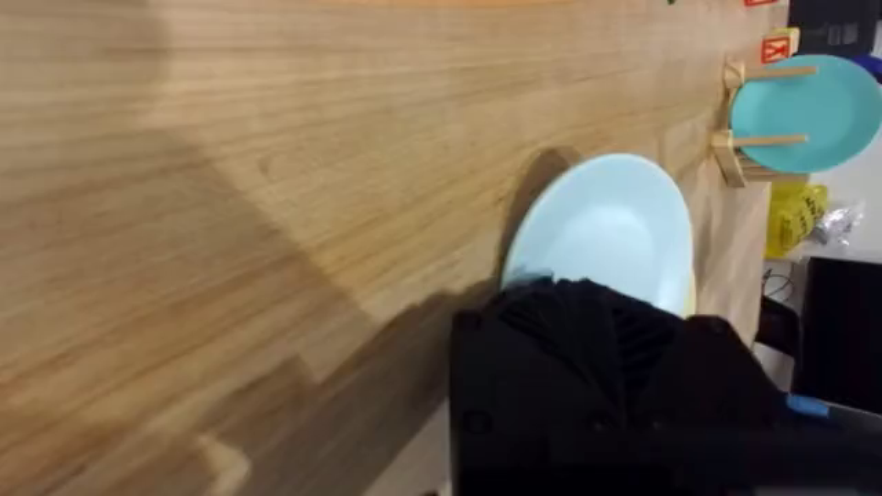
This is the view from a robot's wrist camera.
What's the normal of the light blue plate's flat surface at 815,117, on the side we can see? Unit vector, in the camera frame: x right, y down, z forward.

(-0.53, -0.20, -0.83)

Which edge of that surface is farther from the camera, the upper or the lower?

upper

